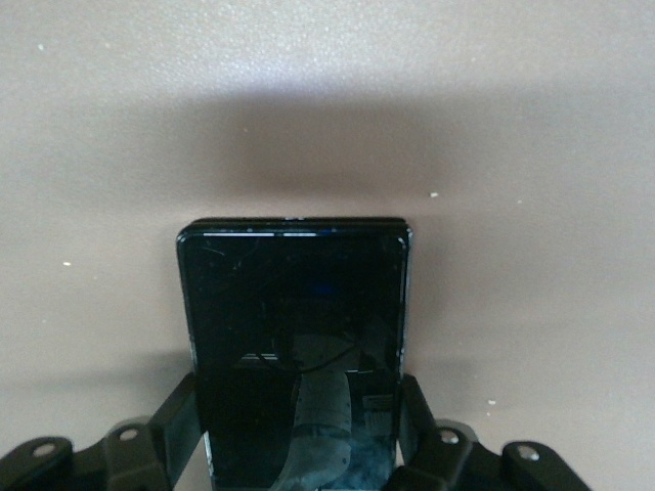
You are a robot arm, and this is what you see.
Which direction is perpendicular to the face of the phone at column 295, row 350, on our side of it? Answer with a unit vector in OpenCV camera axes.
(-0.02, 0.31, -0.95)
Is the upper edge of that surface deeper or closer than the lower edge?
closer
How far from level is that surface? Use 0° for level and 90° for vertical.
2°
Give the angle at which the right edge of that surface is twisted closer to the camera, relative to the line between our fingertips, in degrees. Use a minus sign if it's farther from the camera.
1
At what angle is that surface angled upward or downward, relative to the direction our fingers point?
downward by 12°
